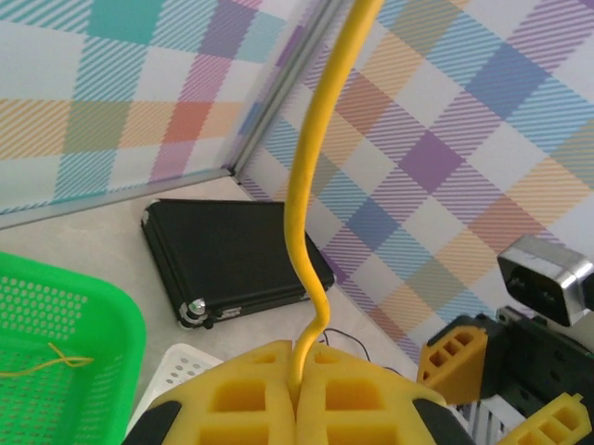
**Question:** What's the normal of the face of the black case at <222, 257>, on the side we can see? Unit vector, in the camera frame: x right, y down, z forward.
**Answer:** [0.52, -0.67, -0.53]

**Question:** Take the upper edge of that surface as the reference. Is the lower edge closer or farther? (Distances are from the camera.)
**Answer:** Closer.

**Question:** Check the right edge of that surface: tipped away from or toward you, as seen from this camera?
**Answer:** Away from me.

